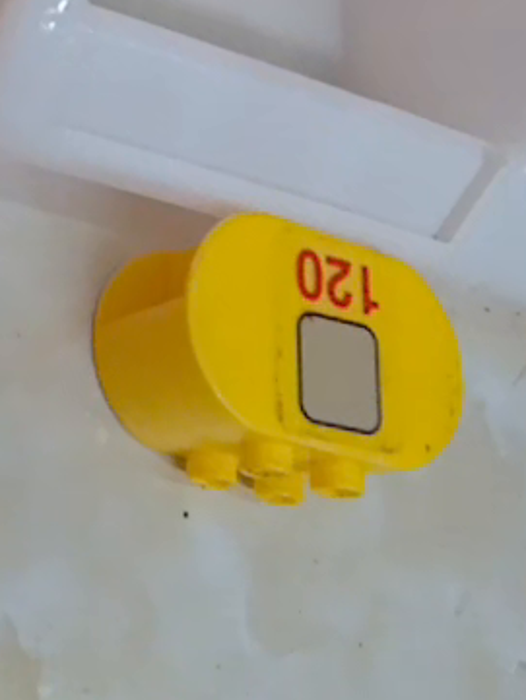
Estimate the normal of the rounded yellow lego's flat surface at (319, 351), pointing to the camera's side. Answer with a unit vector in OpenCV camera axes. [0.61, -0.15, -0.78]
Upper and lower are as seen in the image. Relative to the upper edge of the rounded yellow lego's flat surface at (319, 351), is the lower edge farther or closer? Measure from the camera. closer
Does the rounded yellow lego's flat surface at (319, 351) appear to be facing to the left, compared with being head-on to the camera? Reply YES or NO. NO
